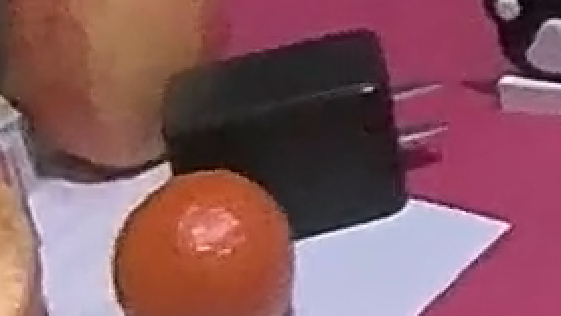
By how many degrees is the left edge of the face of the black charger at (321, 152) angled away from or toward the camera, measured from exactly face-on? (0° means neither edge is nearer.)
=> toward by 6°
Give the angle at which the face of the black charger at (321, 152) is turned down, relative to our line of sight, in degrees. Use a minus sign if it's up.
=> 22
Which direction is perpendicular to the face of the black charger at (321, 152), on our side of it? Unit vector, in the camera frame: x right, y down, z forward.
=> (0.07, 0.38, -0.92)
